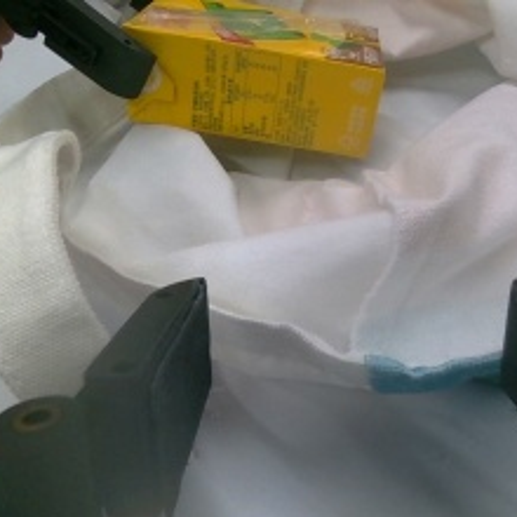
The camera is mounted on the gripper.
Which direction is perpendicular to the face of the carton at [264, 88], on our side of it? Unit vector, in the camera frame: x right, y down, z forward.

x=-0.11, y=0.50, z=-0.86

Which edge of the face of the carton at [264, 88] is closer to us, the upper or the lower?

upper

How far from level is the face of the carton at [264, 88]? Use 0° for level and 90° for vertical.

75°

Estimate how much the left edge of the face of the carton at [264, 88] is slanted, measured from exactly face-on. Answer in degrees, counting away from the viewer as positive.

6

